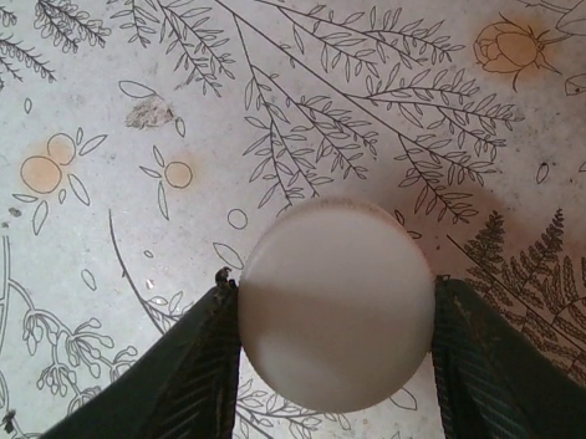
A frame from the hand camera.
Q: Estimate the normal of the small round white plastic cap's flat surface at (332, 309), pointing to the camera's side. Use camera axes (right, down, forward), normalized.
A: [-0.05, 0.14, -0.99]
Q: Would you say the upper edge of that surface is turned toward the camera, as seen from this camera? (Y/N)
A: Y
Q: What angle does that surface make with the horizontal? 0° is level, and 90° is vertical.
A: 2 degrees.
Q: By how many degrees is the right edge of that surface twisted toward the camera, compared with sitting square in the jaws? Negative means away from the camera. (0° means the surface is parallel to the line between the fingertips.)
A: -2
